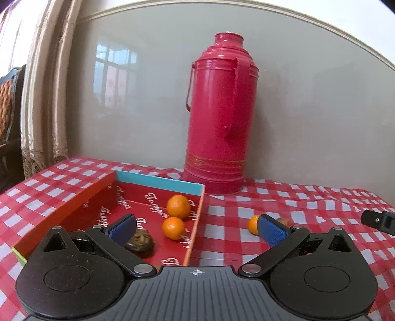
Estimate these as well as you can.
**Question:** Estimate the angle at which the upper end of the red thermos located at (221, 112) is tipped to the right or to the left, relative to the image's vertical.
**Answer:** 4° right

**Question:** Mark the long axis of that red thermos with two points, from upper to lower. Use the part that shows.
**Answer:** (226, 31) and (214, 194)

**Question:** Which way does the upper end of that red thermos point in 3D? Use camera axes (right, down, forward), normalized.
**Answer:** (0.06, -0.96, -0.29)

